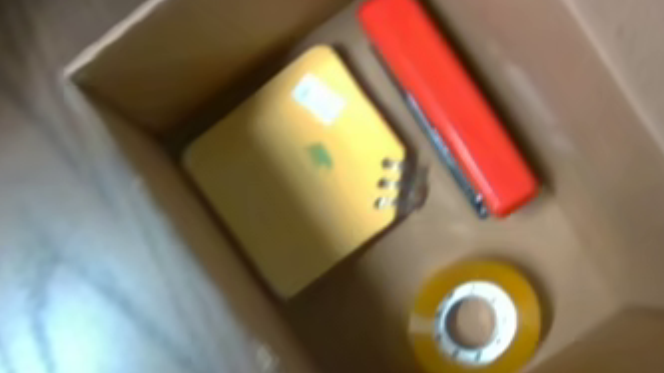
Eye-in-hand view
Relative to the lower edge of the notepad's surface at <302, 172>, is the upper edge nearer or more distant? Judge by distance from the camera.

More distant

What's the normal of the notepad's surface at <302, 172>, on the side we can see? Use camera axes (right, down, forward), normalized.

x=-0.06, y=-0.14, z=-0.99

